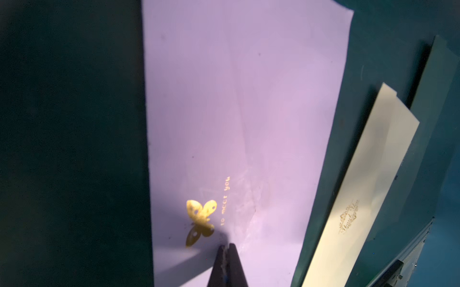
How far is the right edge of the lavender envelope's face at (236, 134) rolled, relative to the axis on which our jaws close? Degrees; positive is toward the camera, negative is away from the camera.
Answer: -27
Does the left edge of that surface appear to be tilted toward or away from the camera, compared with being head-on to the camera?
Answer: toward the camera
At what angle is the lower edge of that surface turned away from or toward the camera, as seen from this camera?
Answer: away from the camera by 12 degrees
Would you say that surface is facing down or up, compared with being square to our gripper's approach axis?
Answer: up
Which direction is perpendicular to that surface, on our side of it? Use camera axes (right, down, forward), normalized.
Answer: x=0.46, y=0.22, z=-0.86
